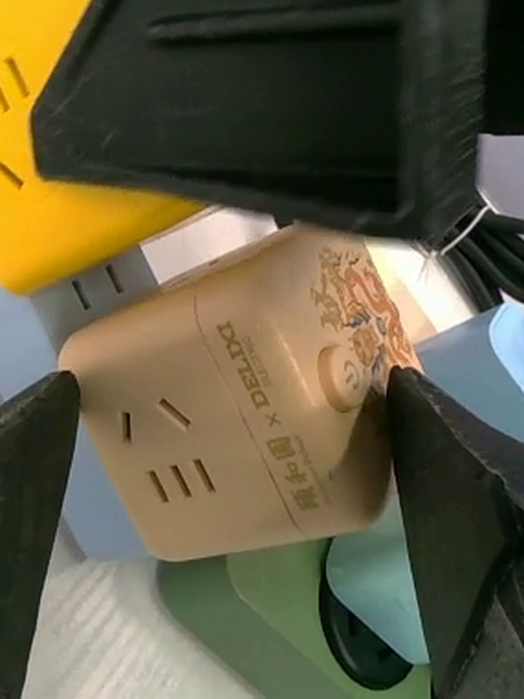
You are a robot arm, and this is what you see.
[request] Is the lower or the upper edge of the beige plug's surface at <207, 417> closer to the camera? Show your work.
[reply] Normal (right, down, forward): [-0.41, 0.36, -0.83]
Result: Upper.
